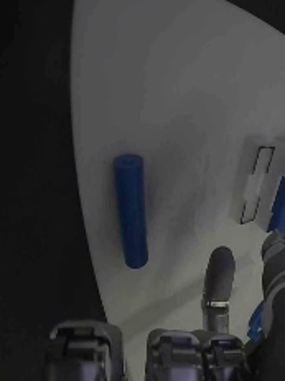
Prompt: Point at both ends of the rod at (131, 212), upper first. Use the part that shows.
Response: (128, 154) and (137, 268)

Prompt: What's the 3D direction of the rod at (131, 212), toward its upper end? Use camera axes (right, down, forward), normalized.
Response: (-0.05, -0.88, -0.47)

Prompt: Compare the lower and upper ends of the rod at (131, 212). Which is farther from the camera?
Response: the lower end

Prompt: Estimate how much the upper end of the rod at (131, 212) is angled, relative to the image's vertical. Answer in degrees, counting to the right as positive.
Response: -5

